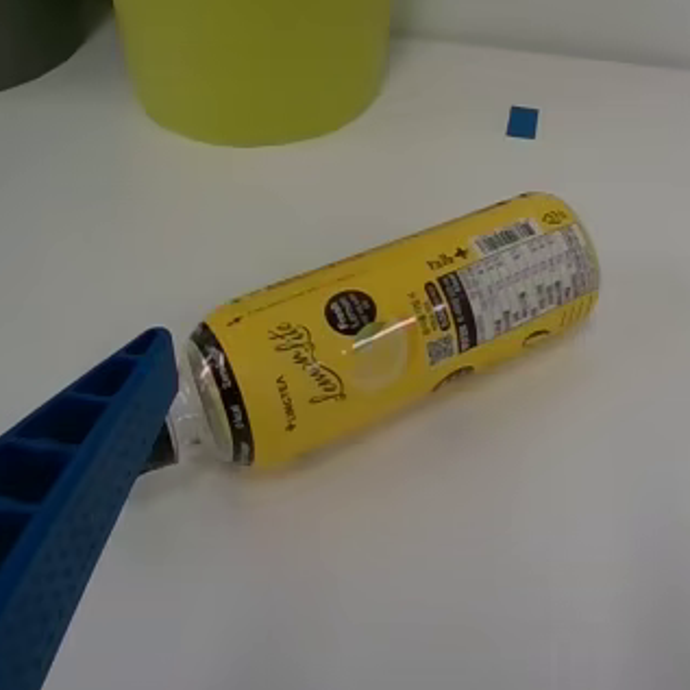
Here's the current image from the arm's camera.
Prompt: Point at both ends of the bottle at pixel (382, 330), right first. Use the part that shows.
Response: (588, 238) and (154, 430)

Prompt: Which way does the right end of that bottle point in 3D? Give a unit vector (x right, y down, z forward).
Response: x=0.89, y=-0.37, z=0.28

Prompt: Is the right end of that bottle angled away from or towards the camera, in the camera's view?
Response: away

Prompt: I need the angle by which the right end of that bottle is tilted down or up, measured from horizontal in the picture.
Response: 24 deg up

